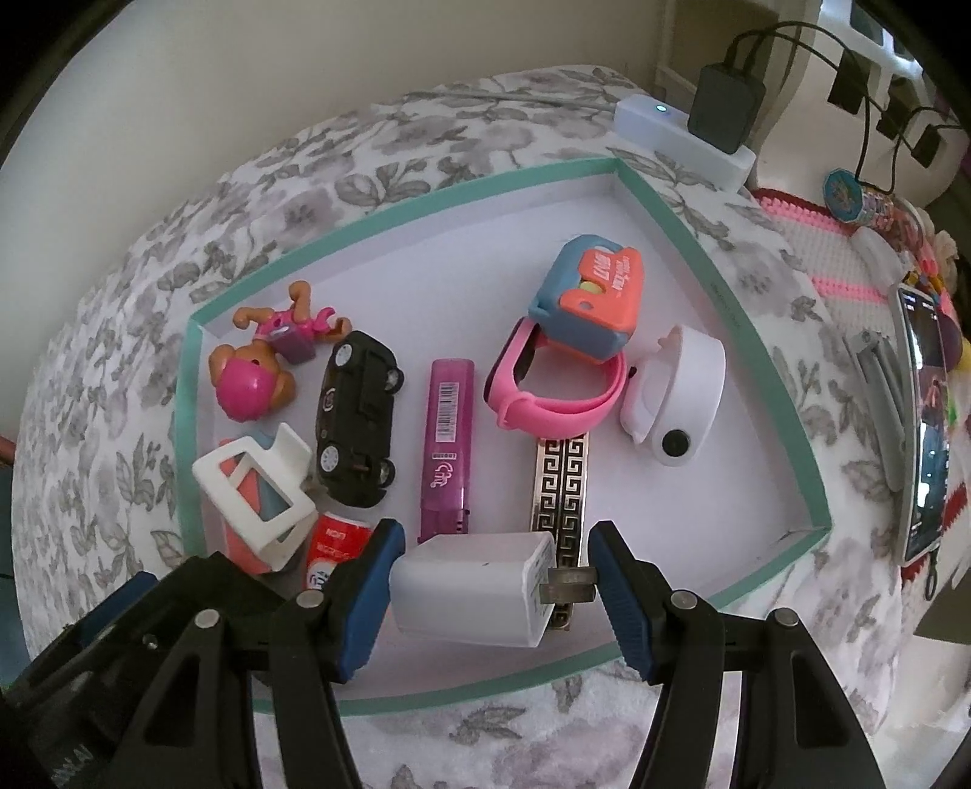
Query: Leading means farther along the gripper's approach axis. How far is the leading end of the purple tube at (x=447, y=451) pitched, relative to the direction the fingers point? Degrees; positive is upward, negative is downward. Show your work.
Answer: Ends: upper (x=453, y=358); lower (x=443, y=544)
Axis, lower to upper (right, down, forward): (0.03, -0.94, 0.35)
Fingers: (0.02, -0.17, 0.99)
Result: 60
